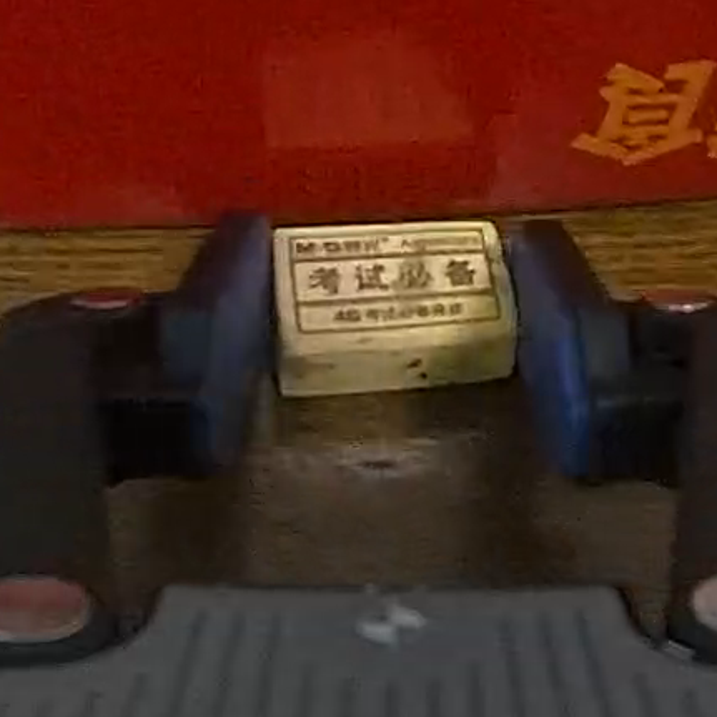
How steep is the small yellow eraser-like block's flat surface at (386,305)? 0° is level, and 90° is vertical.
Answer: 5 deg
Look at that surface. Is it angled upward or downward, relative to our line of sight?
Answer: upward
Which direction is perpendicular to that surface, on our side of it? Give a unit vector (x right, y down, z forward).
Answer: (-0.03, -0.59, -0.81)
